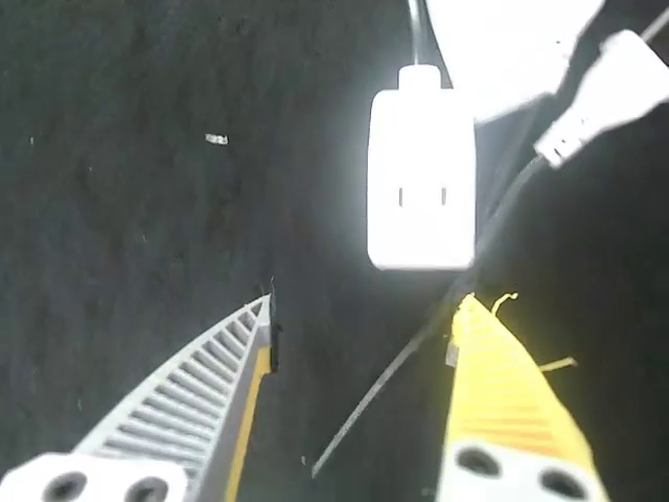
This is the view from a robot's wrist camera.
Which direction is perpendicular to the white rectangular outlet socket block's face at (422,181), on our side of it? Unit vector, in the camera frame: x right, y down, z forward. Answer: (-0.04, 0.12, -0.99)
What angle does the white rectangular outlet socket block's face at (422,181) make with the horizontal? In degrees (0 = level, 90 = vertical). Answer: 1 degree
